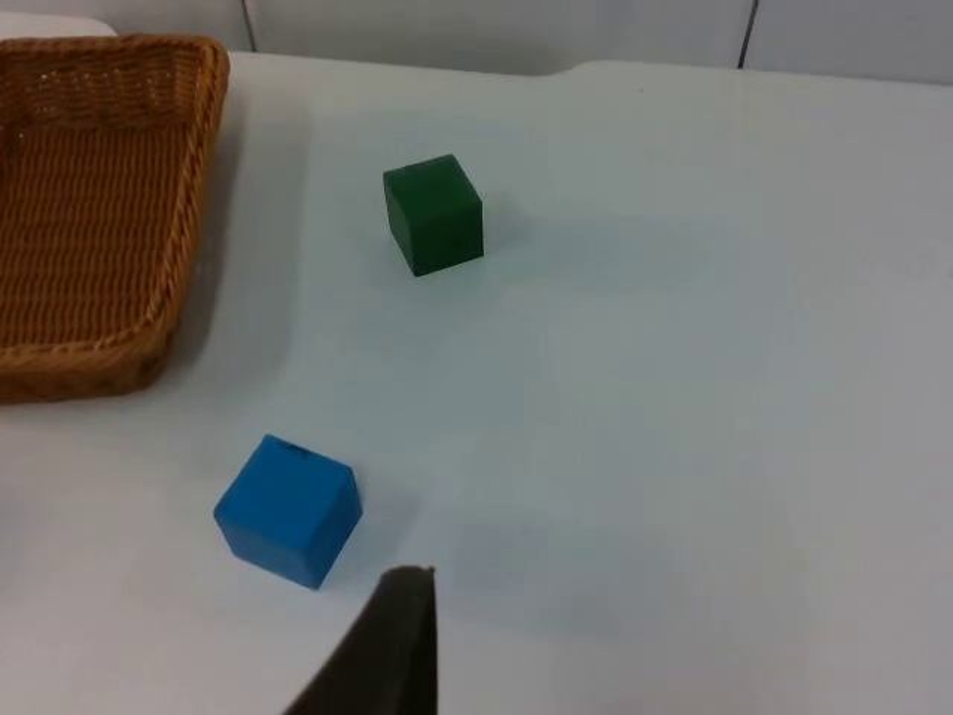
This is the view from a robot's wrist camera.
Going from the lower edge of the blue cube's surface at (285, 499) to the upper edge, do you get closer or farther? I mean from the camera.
Farther

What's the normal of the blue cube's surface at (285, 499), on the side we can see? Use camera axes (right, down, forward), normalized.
[-0.03, -0.60, -0.80]

